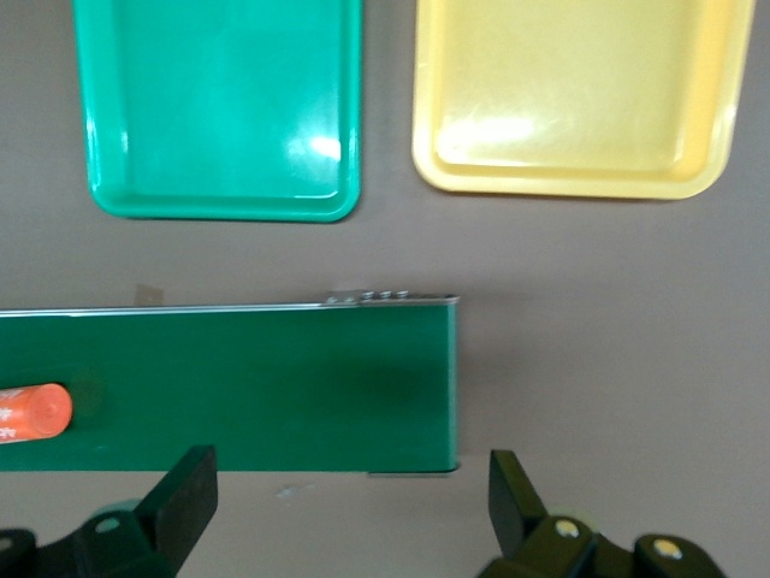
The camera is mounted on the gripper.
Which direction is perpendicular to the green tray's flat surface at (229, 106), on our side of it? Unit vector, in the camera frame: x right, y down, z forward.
x=-0.07, y=0.17, z=-0.98
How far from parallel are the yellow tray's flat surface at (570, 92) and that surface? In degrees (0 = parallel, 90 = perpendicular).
1°
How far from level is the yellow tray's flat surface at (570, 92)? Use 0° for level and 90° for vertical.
1°
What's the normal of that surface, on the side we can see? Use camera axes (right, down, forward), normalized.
x=-0.07, y=0.18, z=-0.98
